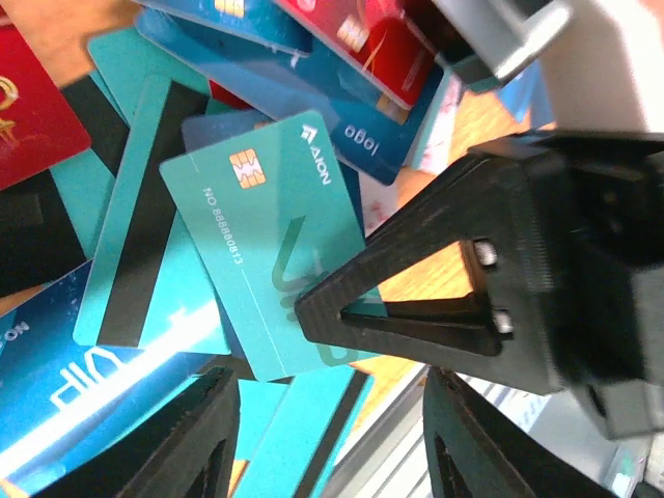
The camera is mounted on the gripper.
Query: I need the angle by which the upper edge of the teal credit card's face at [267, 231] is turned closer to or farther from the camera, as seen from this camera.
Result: 19° closer
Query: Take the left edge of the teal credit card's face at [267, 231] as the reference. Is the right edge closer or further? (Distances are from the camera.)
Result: closer
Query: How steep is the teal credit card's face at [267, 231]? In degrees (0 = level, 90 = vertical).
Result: 45°
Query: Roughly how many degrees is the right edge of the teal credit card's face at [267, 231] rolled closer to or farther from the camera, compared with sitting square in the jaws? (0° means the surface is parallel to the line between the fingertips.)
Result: 5° closer
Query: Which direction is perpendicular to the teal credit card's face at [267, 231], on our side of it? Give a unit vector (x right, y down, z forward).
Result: (-0.09, 0.35, -0.93)
